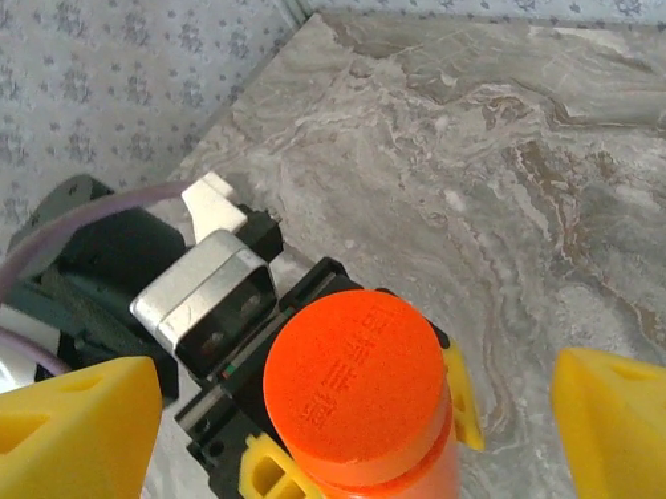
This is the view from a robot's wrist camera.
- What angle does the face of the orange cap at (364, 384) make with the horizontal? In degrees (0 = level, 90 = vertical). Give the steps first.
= Normal (right, down, forward): (-0.18, -0.55, -0.81)
Up: (-0.45, -0.51, -0.73)
Result: 16 degrees.
